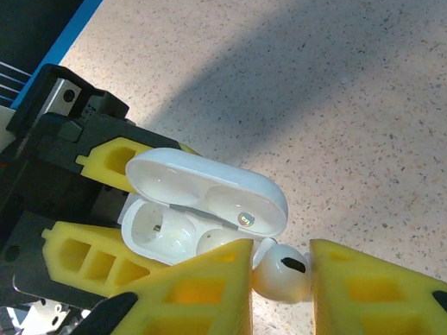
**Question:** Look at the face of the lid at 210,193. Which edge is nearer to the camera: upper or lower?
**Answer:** Upper.

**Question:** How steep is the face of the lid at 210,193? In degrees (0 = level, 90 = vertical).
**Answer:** 50°.

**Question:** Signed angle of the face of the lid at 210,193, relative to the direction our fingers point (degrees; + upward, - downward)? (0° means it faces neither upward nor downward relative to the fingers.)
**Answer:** -7

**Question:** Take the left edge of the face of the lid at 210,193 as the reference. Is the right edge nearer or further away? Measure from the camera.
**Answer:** Nearer.

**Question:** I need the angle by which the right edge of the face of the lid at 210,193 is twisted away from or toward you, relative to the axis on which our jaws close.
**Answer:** 15° toward.

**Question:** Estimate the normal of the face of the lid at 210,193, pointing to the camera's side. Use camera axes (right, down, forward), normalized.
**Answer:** [-0.37, 0.61, -0.70]

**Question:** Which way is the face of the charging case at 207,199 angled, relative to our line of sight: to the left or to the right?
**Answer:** Left.

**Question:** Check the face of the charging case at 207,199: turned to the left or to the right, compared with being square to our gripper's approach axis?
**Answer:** Left.

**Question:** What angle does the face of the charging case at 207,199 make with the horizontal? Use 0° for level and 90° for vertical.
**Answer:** 49°.

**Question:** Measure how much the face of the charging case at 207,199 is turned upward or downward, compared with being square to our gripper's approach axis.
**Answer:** 5° down.

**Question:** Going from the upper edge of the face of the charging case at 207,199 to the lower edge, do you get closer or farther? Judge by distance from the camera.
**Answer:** Farther.

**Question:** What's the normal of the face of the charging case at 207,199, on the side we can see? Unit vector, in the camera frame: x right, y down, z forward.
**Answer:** [-0.37, 0.59, -0.72]

